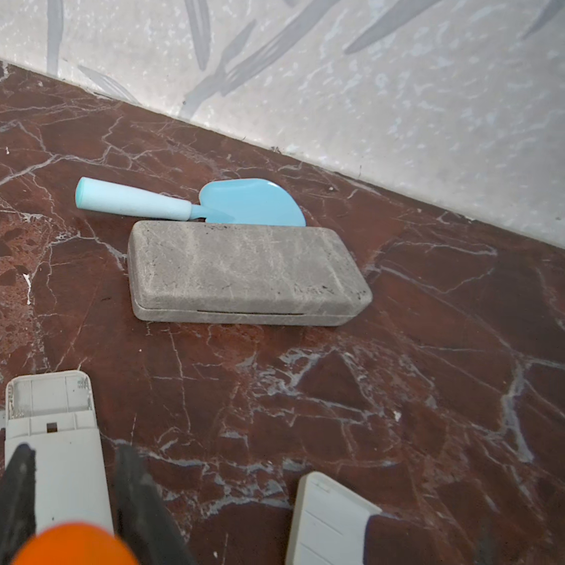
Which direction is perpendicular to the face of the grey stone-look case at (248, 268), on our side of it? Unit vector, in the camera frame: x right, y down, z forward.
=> x=0.46, y=-0.57, z=-0.68
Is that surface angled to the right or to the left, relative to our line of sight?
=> Right.
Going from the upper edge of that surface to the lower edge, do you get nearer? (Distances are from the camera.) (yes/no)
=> Yes.
